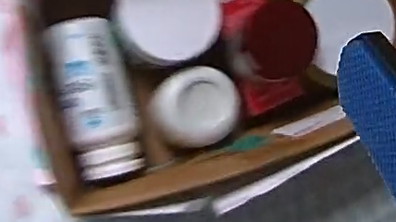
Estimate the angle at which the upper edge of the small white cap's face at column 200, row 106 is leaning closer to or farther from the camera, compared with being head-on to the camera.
Farther from the camera by 5 degrees.
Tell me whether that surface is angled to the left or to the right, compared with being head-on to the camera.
To the right.
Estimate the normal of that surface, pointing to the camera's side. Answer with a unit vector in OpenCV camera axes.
(0.26, -0.07, -0.96)
